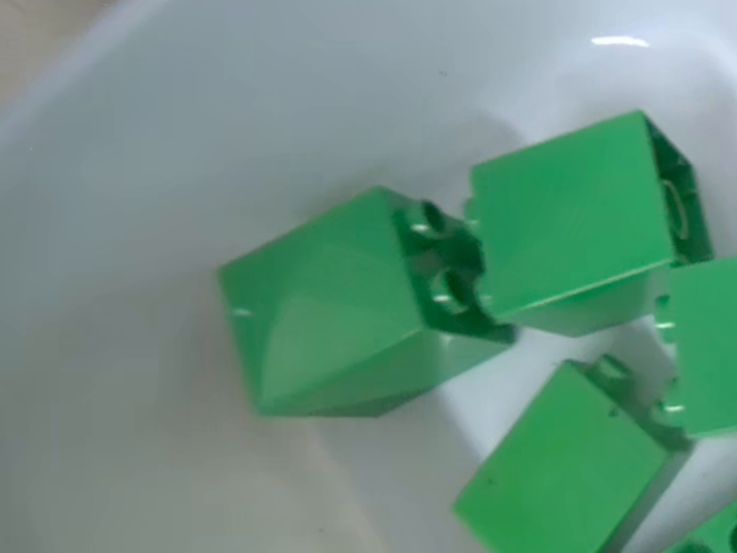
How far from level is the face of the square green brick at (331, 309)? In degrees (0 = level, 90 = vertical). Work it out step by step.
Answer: Normal (right, down, forward): x=-0.63, y=-0.12, z=-0.77
Up: x=-0.64, y=-0.19, z=-0.75
Result: 4 deg
